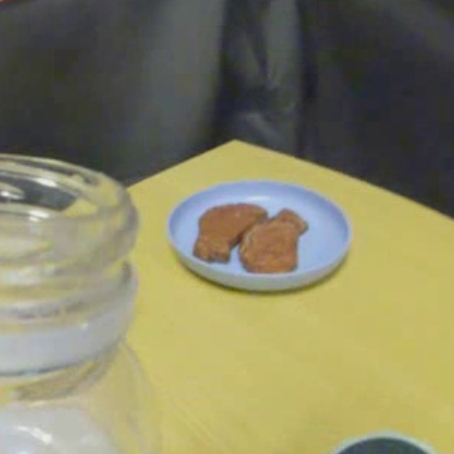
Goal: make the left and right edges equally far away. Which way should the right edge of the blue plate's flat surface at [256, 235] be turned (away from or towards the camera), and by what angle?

0°

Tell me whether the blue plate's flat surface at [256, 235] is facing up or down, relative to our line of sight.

up

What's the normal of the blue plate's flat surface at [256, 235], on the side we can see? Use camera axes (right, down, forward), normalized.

(-0.04, -0.84, -0.55)

